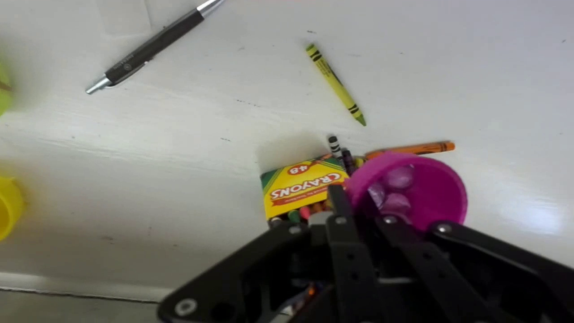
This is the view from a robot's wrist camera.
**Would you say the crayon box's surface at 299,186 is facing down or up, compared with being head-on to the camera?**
up

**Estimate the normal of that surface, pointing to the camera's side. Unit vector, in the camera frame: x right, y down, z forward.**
[-0.27, -0.88, -0.38]

